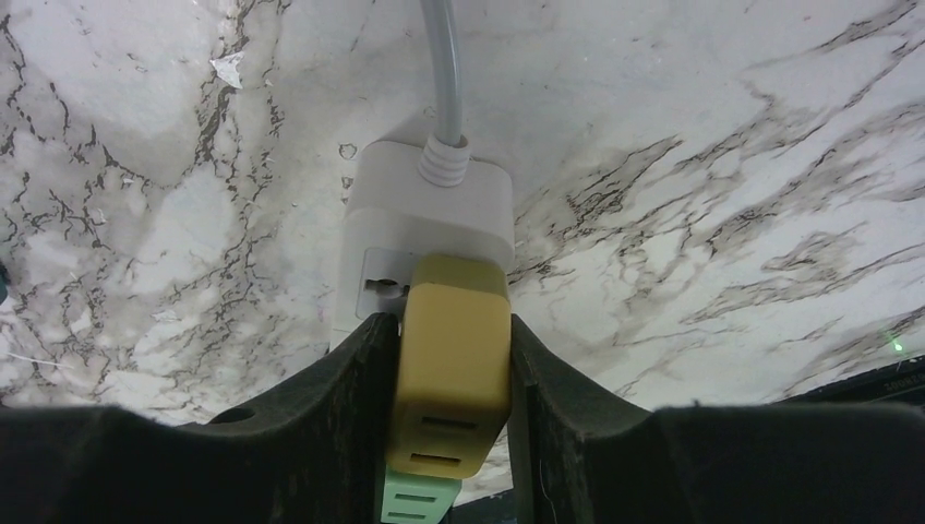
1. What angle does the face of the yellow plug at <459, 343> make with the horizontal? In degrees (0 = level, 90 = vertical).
80 deg
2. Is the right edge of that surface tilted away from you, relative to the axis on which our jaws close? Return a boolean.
true
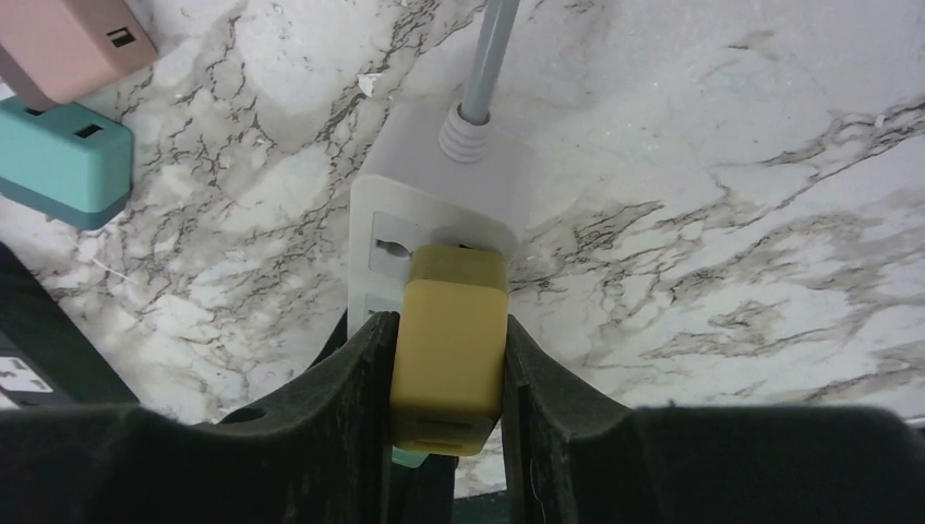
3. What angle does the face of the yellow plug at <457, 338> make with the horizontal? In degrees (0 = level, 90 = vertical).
68 deg
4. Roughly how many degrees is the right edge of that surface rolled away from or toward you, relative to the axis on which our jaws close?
away by 6 deg
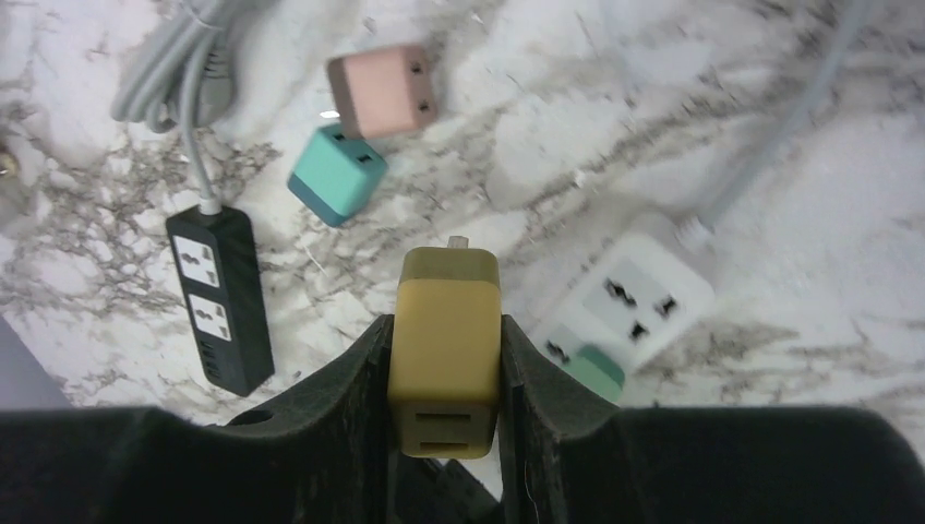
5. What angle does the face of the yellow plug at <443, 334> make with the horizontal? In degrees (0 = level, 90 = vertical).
65 deg
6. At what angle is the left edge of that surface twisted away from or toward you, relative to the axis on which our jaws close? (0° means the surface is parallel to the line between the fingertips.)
toward by 1 deg
